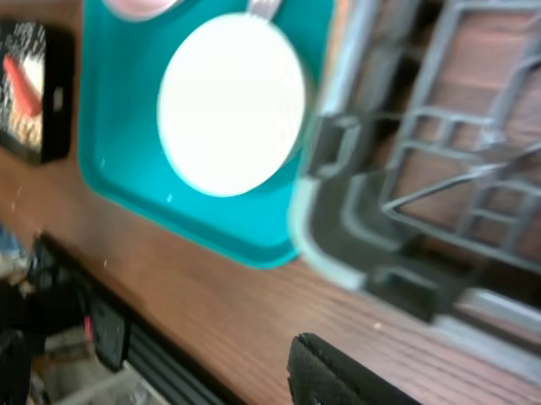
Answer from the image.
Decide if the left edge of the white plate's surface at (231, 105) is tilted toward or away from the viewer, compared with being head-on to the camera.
Away
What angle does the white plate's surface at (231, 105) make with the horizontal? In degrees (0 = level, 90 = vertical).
1°
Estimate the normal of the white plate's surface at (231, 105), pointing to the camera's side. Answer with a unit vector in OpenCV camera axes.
(-0.52, 0.14, -0.84)
